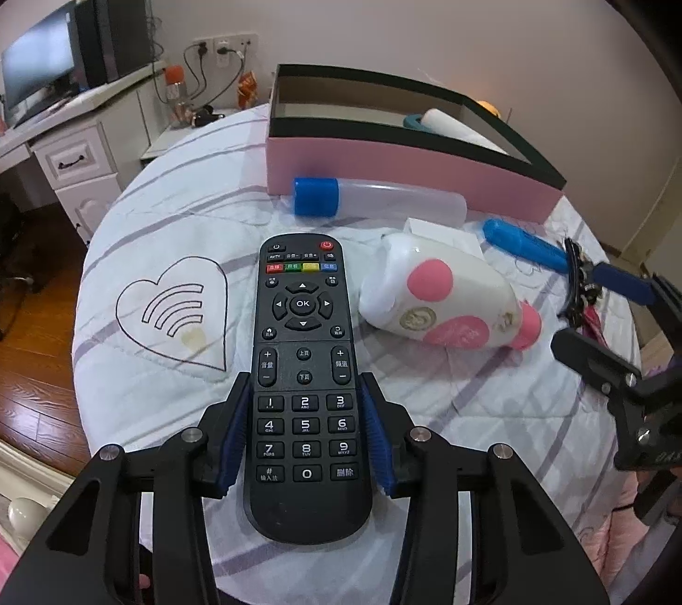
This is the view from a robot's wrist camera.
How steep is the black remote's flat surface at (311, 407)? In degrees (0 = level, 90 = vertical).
4 degrees
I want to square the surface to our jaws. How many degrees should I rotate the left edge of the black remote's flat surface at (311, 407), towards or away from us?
Turn it 2 degrees towards us
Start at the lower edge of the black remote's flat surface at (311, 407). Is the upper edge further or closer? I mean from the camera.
Further
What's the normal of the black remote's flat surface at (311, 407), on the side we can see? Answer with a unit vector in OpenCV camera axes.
x=0.10, y=-0.55, z=-0.83
